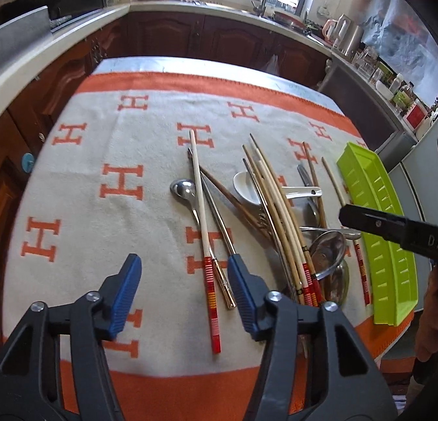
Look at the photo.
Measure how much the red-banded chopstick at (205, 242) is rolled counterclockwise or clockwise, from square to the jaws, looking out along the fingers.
Counterclockwise by 6 degrees
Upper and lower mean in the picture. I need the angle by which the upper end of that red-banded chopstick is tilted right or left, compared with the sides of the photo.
Left by 6 degrees
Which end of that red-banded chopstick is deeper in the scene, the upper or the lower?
Upper
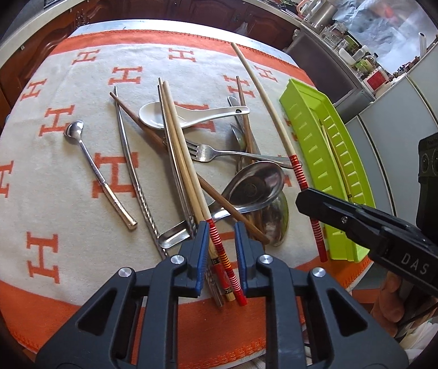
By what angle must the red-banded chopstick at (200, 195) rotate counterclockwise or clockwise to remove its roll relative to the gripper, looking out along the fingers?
Turn it clockwise by 23 degrees
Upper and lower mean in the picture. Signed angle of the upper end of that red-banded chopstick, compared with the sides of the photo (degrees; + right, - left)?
-20
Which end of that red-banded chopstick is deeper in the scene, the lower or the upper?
Upper
